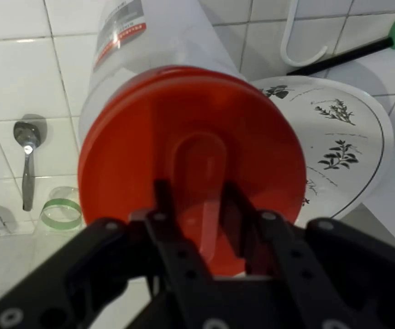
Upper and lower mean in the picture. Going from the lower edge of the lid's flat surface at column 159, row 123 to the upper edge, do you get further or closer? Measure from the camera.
closer
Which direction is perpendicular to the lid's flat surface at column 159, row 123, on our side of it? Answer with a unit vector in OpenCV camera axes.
[0.21, 0.44, -0.88]
